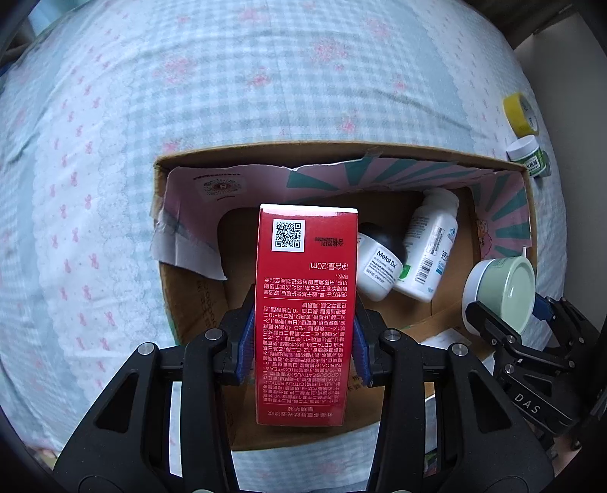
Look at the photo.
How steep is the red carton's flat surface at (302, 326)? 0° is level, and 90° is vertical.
9 deg
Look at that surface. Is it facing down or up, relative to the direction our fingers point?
up
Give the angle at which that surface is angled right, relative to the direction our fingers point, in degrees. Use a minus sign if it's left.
4
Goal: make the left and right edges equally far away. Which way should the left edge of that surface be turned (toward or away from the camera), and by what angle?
turn it 4 deg away from the camera
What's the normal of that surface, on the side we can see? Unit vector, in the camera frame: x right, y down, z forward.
x=0.07, y=-0.04, z=-1.00
